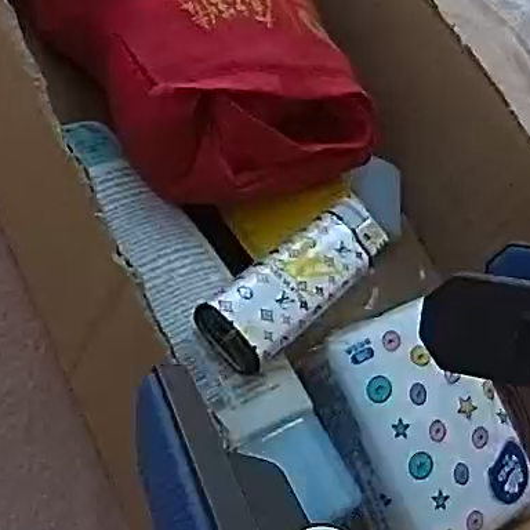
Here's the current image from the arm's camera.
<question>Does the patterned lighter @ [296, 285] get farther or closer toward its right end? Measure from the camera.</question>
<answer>farther</answer>
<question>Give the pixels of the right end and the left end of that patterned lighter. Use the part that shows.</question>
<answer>[372, 213] and [218, 355]</answer>
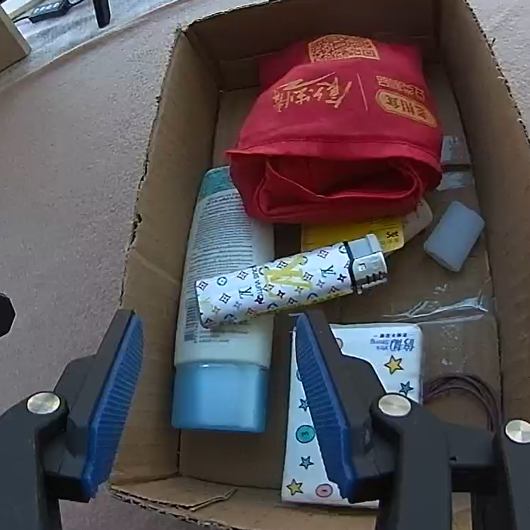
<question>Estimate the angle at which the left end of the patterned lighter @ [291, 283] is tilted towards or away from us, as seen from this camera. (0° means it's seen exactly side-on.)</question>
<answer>0 degrees</answer>
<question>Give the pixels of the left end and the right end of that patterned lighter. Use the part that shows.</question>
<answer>[196, 308] and [384, 256]</answer>
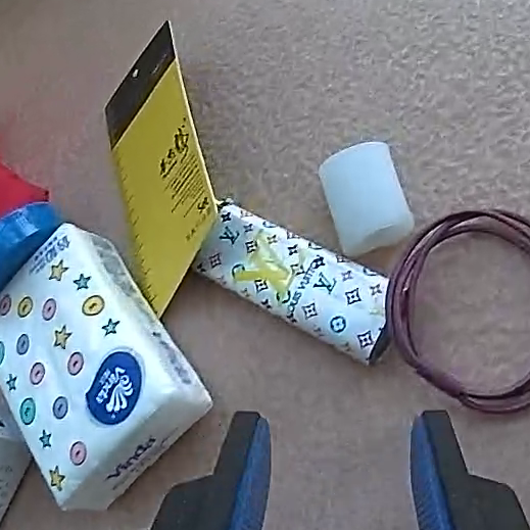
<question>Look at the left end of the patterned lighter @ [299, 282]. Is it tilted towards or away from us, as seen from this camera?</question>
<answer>away</answer>
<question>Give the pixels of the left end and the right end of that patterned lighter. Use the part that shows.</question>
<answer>[204, 232] and [394, 332]</answer>
